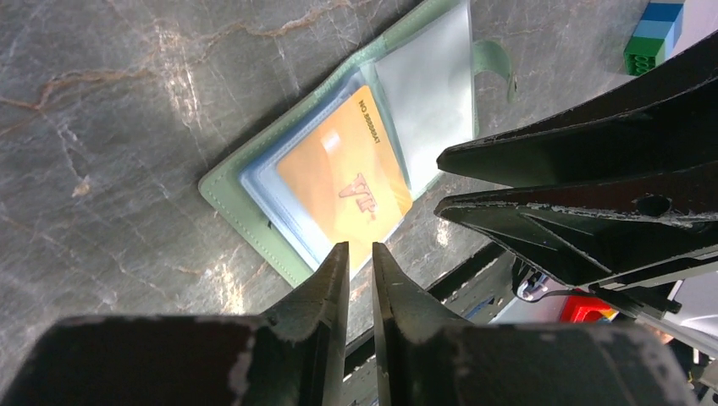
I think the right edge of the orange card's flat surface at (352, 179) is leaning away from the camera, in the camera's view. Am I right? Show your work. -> Normal (right, down, forward): [0.65, 0.41, -0.64]
Result: Yes
